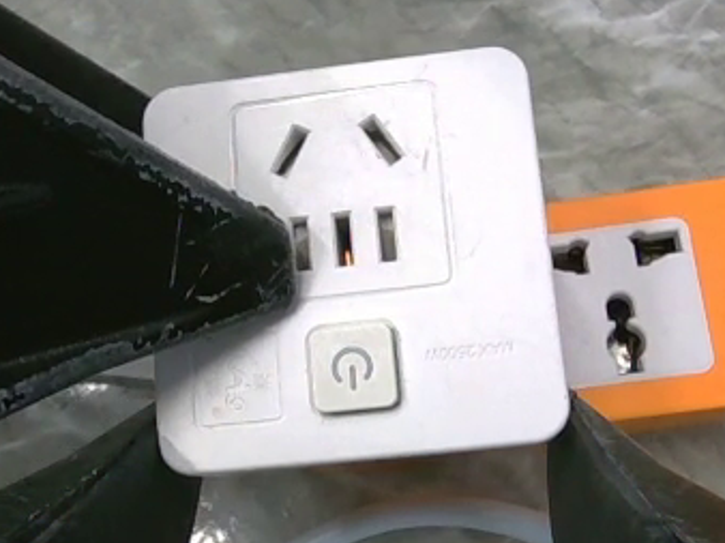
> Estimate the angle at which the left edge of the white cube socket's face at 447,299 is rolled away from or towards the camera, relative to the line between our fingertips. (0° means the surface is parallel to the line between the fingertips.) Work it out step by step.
Normal (right, down, forward): [-0.14, -0.23, -0.96]
Line between the fingertips: [1.00, 0.00, -0.06]
Result: Away from the camera by 5 deg.
